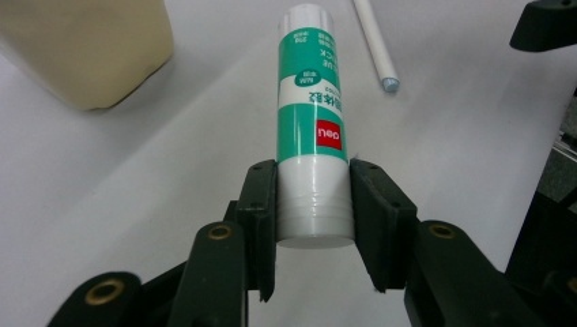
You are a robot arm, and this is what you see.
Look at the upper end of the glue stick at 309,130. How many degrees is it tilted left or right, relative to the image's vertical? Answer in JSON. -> {"direction": "left", "degrees": 3}
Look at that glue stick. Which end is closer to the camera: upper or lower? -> the lower end
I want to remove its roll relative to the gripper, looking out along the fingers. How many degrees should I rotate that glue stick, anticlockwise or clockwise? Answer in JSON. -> {"turn": "clockwise", "degrees": 1}
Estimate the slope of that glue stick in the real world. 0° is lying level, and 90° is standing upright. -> 0°
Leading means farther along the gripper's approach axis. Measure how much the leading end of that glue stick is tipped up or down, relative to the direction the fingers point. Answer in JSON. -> {"direction": "up", "degrees": 48}
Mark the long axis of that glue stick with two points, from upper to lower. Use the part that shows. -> 304,4 and 314,248
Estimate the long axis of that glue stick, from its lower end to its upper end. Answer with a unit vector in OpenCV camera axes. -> [-0.01, -0.92, 0.40]
